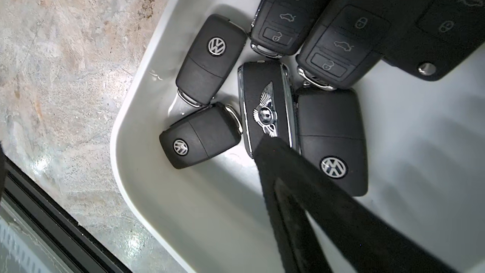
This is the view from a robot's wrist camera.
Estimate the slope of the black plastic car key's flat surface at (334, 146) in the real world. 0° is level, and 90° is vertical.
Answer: 2 degrees
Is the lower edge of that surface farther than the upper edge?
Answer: yes
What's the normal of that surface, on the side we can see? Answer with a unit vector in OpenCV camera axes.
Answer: (-0.12, 0.34, -0.93)
